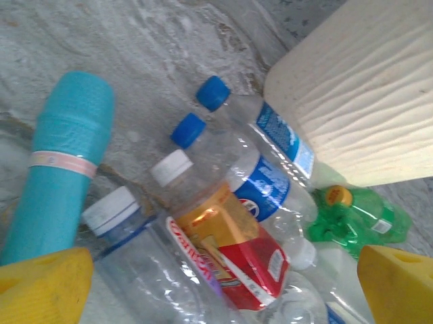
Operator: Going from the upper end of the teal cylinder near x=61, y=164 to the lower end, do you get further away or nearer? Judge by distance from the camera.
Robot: Nearer
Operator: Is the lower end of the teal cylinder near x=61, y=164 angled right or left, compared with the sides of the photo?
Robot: Left
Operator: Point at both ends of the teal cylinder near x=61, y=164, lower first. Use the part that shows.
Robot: x=32, y=265 and x=87, y=72
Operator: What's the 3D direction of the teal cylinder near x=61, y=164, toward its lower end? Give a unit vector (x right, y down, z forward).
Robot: [-0.11, 0.95, -0.28]
